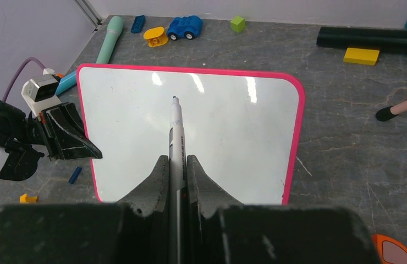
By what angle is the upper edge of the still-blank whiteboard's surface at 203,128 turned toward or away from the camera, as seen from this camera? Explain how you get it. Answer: Normal (right, down, forward): (-0.45, 0.31, -0.84)
Result: 20 degrees toward.
